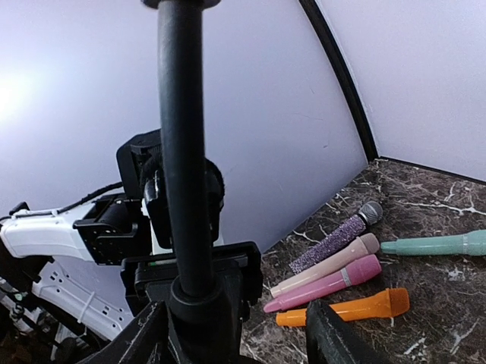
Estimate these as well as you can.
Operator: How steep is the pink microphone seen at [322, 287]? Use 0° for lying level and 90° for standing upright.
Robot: 3°
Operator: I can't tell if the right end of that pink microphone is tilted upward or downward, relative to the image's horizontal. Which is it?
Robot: Upward
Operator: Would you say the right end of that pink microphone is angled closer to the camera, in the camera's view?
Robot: Yes
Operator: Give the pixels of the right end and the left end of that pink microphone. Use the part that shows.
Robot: [379, 263] and [263, 308]
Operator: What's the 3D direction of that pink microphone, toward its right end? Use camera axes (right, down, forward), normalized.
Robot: [0.86, -0.44, -0.27]
